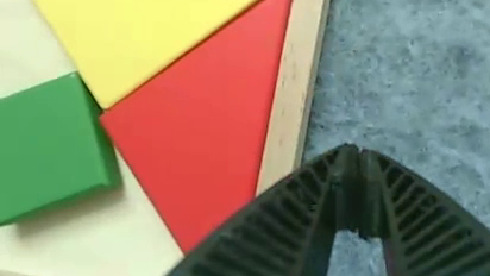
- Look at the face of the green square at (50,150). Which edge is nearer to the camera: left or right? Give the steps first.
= Normal (right, down, forward): x=-0.35, y=-0.02, z=-0.94
Result: The right edge
